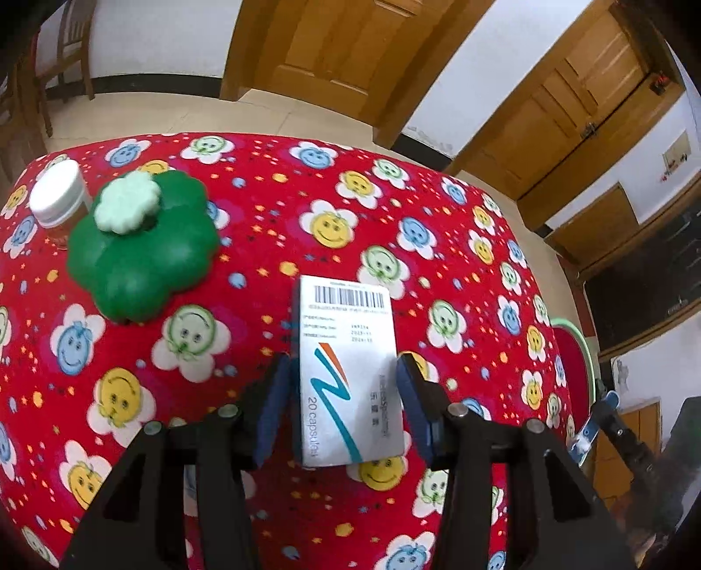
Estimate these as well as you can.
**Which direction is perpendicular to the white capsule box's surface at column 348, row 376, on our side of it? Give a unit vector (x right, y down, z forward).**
[0.37, -0.44, -0.82]

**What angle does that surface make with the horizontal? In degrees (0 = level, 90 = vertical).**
0°.

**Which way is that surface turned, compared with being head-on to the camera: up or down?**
Up.

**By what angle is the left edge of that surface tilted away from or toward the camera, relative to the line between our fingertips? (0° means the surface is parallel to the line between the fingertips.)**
Toward by 20°.

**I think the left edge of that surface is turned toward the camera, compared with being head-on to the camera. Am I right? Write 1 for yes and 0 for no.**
1

